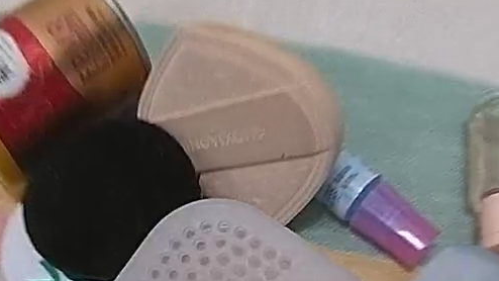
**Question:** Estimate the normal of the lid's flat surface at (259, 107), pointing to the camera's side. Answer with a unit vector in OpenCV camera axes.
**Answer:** x=-0.46, y=0.36, z=-0.81

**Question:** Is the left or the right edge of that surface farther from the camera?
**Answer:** left

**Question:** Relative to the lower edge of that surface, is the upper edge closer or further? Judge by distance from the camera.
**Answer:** closer

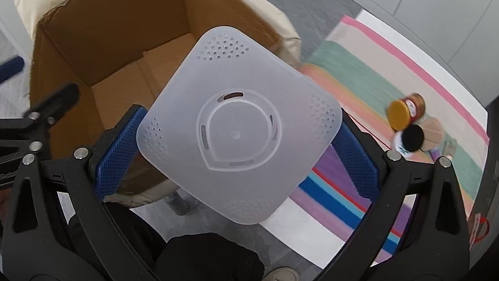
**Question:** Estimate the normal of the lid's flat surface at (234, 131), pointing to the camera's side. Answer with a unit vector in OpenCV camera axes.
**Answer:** x=0.03, y=0.32, z=-0.95

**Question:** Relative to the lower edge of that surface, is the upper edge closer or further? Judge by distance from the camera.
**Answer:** closer

